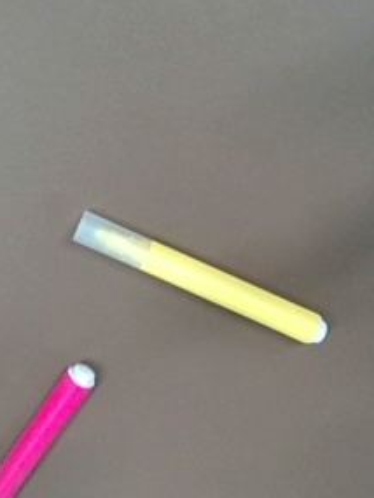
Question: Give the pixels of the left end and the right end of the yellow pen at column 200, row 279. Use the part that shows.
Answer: column 78, row 224 and column 325, row 336

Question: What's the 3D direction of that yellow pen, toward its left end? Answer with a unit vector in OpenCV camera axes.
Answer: x=-0.90, y=-0.41, z=-0.15

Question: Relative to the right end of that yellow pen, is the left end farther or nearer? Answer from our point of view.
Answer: nearer

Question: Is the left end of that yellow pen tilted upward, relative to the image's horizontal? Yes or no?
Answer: yes

